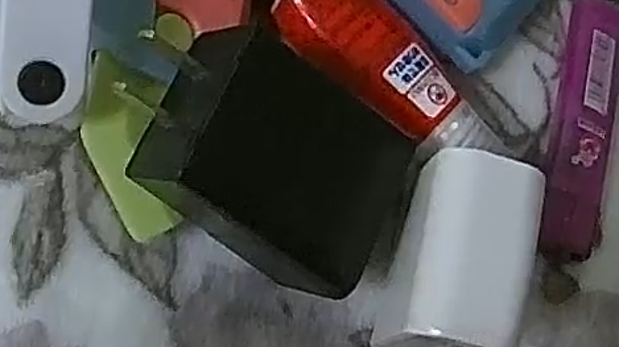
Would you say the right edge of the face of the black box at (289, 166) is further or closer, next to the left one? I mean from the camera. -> further
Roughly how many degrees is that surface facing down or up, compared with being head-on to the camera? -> down by 1 degree
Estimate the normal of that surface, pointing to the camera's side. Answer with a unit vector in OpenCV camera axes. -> [0.55, 0.02, -0.83]
